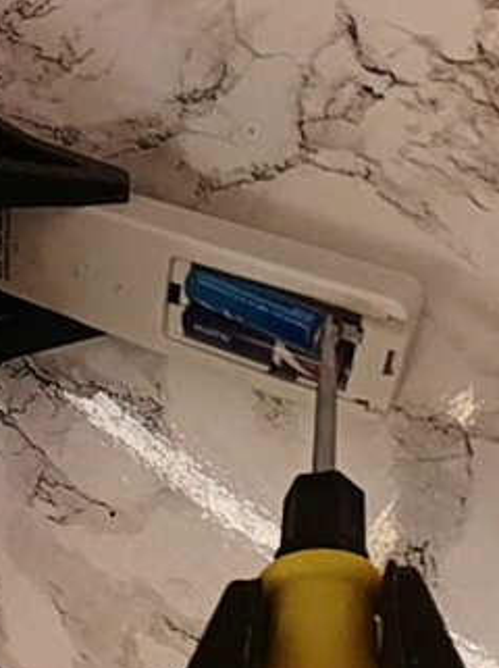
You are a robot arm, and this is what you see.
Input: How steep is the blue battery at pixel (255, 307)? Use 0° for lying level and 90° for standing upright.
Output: 5°
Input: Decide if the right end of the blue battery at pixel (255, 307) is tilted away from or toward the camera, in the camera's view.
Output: toward the camera
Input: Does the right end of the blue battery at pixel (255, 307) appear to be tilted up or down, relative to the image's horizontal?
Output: down
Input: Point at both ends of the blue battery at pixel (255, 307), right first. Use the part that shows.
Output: (324, 335) and (186, 279)
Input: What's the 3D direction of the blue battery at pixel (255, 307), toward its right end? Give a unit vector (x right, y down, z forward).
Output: [0.89, 0.37, -0.25]
